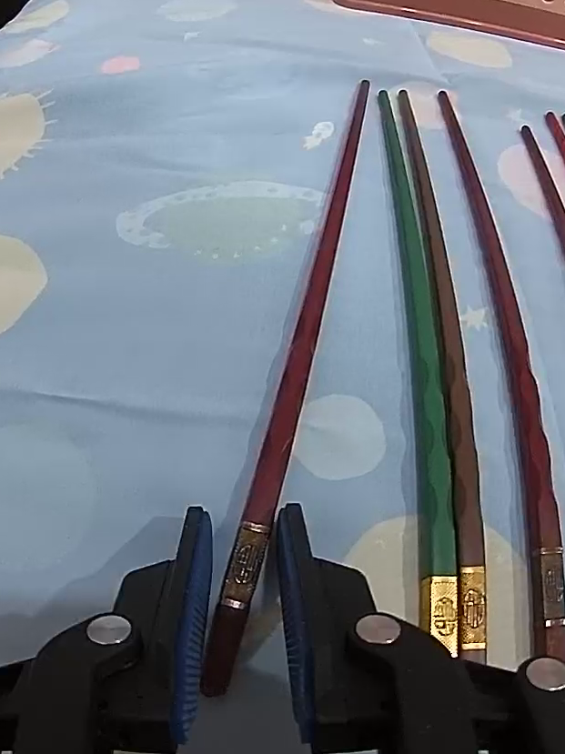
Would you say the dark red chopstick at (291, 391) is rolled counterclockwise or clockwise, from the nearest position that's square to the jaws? clockwise
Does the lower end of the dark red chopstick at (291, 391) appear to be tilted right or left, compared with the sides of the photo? left
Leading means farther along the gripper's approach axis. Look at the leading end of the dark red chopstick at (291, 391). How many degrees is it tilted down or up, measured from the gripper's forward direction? up by 45 degrees
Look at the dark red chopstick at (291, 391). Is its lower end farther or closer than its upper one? closer
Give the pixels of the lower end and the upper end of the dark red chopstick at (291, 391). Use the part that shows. (207, 696) and (365, 82)
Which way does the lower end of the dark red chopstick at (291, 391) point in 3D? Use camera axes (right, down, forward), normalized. [-0.23, 0.84, -0.50]
